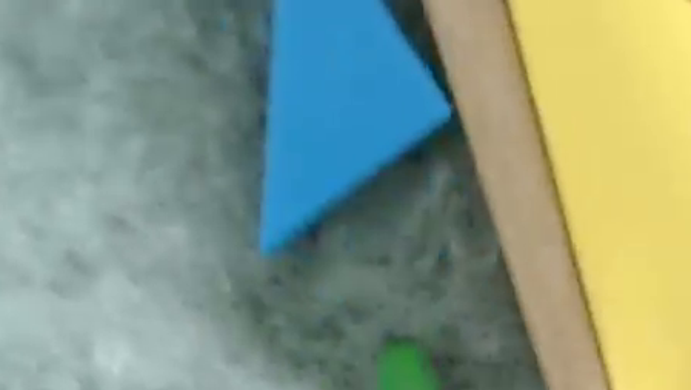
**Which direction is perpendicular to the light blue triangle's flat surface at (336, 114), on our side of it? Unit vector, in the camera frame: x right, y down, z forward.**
(-0.09, 0.20, -0.98)

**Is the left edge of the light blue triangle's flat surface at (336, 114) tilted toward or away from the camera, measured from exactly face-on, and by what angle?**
6° away

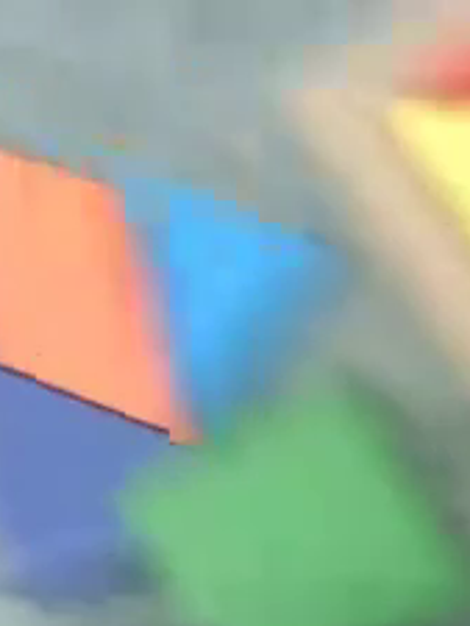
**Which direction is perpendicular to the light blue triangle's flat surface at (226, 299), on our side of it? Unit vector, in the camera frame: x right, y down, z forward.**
(-0.22, -0.46, -0.86)

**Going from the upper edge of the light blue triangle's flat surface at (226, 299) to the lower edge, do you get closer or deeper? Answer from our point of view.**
Closer

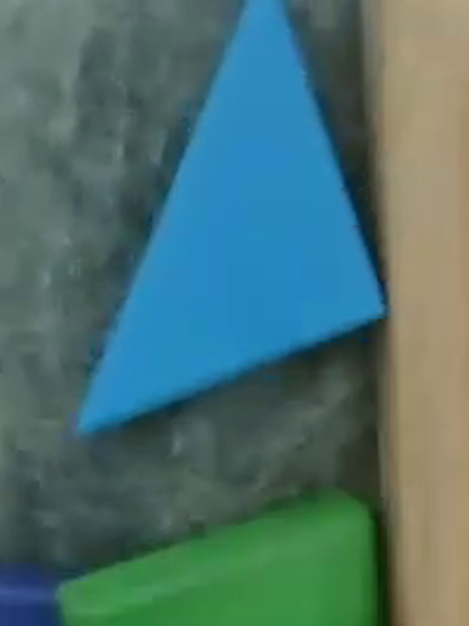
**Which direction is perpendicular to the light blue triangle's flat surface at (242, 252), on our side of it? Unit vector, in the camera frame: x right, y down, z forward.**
(0.04, 0.10, -0.99)

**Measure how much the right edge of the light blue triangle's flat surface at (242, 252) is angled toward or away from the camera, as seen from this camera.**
3° away

